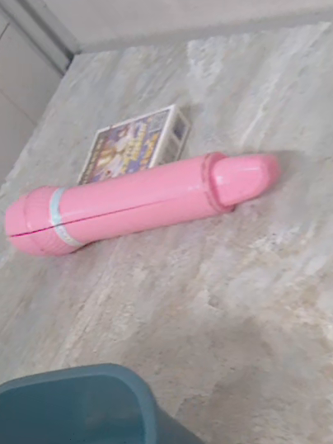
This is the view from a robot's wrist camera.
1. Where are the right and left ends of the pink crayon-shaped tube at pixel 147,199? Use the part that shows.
279,167 and 7,234
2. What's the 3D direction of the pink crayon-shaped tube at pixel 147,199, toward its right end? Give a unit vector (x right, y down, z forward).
[0.74, -0.17, -0.65]
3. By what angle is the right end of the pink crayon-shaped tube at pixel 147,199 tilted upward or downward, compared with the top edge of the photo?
14° up
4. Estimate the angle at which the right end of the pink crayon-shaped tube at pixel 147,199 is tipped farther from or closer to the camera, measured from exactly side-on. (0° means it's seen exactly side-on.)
44° closer
